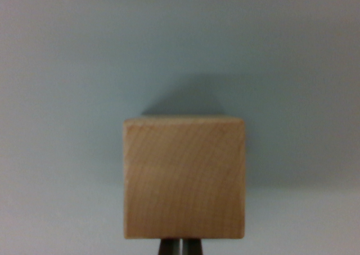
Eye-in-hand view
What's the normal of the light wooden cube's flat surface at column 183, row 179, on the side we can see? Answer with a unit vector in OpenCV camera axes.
(-0.03, 0.09, -1.00)
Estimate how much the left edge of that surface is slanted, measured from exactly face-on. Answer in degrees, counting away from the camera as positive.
1
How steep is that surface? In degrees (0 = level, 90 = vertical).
3°
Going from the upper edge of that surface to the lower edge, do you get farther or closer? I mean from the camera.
farther
